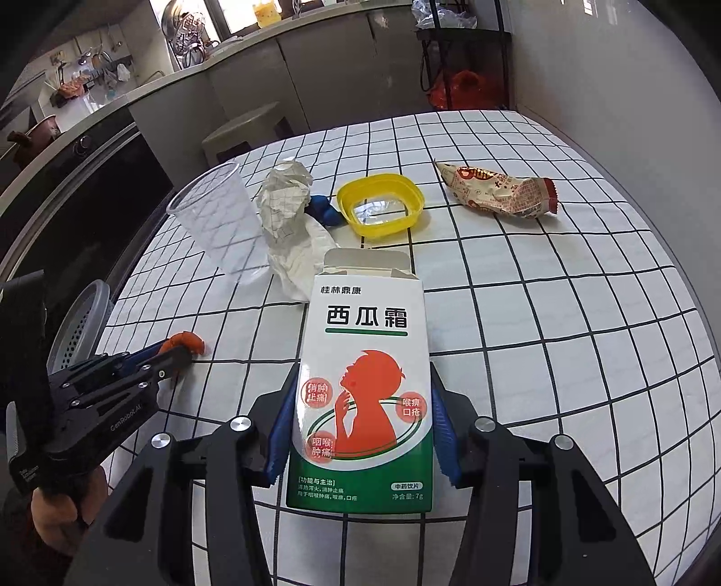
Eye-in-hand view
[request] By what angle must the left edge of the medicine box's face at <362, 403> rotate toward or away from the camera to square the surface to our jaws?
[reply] turn it away from the camera by 2 deg
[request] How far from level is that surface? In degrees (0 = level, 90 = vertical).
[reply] 15 deg
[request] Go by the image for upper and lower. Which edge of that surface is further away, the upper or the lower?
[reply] the upper edge
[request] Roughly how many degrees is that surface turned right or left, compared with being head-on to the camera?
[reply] right by 2 deg
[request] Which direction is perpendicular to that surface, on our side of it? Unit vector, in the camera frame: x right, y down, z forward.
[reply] [0.03, -0.57, -0.82]
